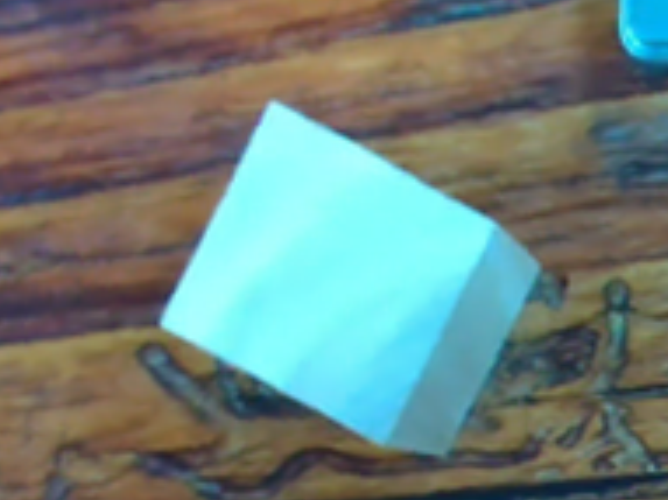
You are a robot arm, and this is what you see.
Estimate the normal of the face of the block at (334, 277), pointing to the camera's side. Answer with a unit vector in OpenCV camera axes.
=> (-0.29, -0.16, -0.94)
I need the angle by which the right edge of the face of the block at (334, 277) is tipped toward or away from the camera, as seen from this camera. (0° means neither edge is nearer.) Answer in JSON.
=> {"direction": "toward", "degrees": 17}
